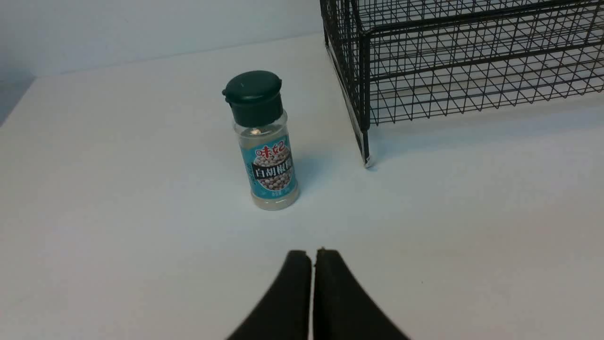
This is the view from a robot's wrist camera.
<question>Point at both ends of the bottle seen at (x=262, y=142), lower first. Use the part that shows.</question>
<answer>(x=277, y=209) and (x=248, y=71)</answer>
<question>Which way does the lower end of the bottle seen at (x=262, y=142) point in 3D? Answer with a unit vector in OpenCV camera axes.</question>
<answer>[0.13, 0.81, 0.57]</answer>
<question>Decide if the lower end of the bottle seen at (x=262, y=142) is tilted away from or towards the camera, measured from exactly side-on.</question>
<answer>away from the camera</answer>
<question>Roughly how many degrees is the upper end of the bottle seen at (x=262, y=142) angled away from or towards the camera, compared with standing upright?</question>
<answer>away from the camera by 6 deg</answer>
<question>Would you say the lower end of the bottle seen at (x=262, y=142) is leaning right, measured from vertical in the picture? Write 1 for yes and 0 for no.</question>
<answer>1</answer>
